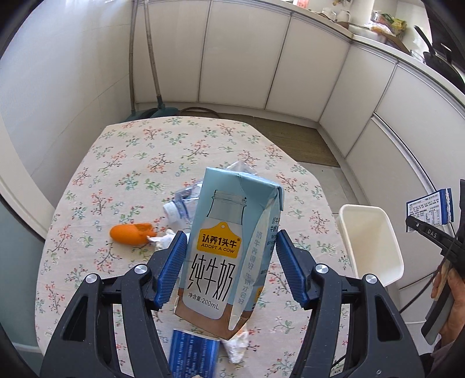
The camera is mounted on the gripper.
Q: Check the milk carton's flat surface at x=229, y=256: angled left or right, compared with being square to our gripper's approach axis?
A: Left
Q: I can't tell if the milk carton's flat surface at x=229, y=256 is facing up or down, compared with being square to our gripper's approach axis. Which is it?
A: Up
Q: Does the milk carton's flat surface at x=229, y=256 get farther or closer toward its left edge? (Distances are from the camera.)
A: Farther
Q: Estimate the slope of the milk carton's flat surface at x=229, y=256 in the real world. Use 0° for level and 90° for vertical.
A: 33°
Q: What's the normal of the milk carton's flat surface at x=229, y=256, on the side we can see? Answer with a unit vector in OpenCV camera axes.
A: x=-0.22, y=-0.22, z=-0.95
